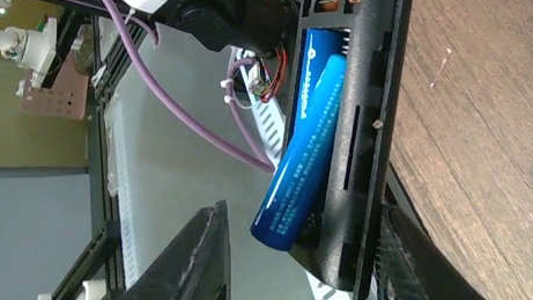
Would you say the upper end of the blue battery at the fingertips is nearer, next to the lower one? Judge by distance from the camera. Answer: yep
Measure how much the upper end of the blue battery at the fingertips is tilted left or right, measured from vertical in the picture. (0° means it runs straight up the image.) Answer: right by 18°
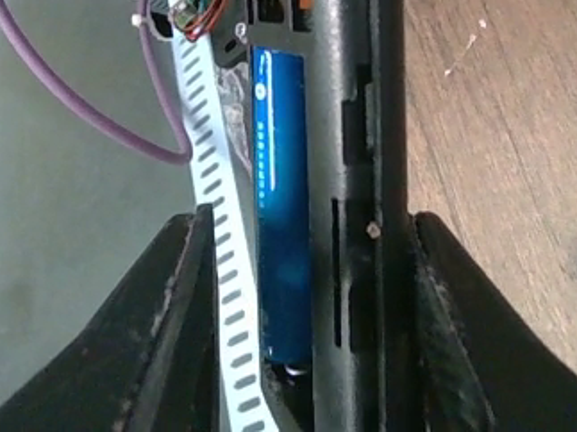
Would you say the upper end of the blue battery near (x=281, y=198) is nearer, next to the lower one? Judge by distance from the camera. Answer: yep
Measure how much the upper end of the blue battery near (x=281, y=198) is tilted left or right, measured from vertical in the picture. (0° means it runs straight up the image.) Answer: left by 2°
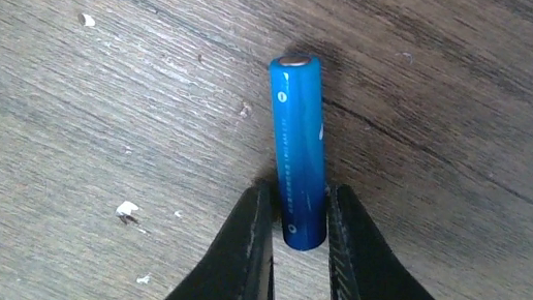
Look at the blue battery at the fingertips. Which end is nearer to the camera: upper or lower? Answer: upper
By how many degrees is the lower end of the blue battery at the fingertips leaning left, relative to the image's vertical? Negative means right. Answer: -4
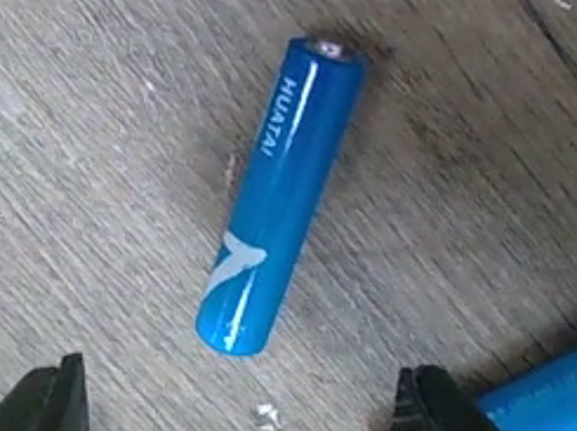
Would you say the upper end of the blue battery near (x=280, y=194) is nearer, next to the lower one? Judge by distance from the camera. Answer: yep
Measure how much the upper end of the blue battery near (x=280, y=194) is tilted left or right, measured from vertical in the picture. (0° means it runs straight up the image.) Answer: right by 19°
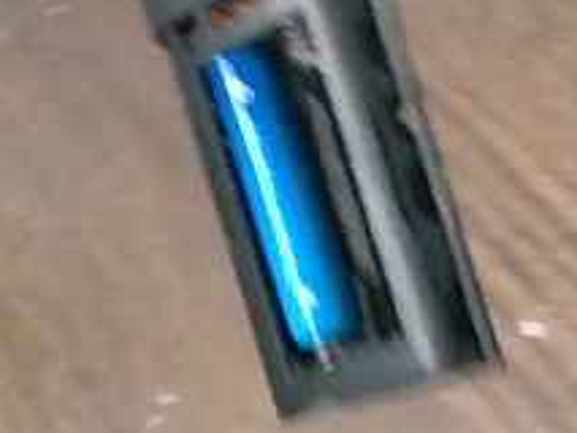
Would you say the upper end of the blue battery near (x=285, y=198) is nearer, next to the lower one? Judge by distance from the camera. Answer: nope
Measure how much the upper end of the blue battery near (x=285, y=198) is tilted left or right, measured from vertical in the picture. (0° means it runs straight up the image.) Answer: left by 17°
